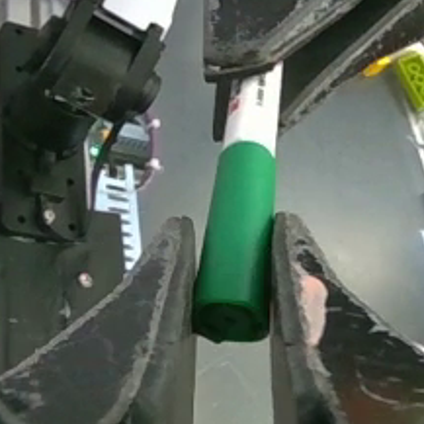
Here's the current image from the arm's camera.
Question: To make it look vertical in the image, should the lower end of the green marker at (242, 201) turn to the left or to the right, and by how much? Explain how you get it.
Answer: Ends: lower (225, 342); upper (258, 65)
Result: Turn it 7 degrees right

